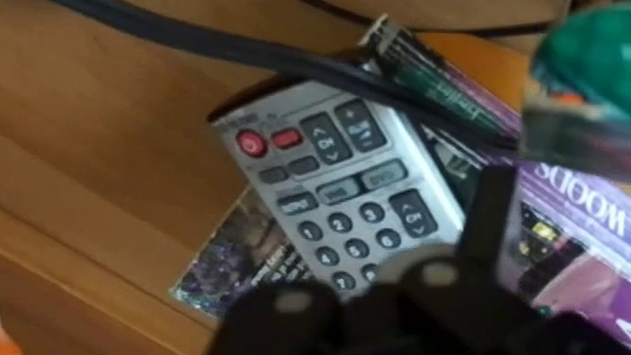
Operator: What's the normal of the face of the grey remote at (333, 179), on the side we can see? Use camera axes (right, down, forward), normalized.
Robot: (-0.37, 0.59, -0.72)
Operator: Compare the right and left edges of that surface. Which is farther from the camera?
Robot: the left edge
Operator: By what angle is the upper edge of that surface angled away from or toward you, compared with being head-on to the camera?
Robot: toward me by 39°
